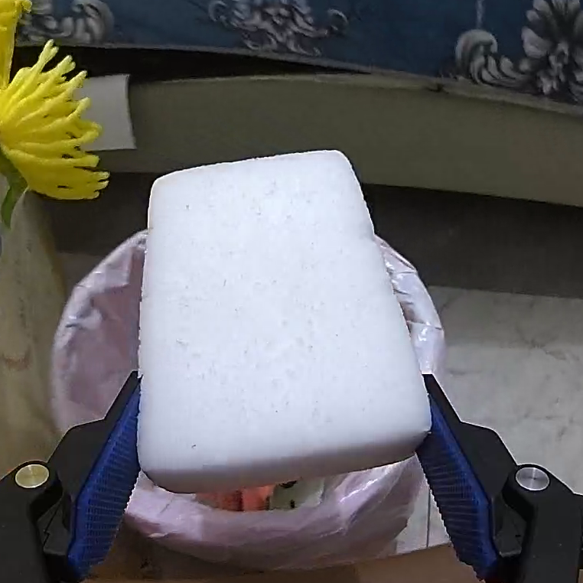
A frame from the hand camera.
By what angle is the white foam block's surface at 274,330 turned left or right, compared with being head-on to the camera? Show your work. Normal (right, down, forward): [-0.04, -0.58, -0.81]
Result: Left by 4 degrees.
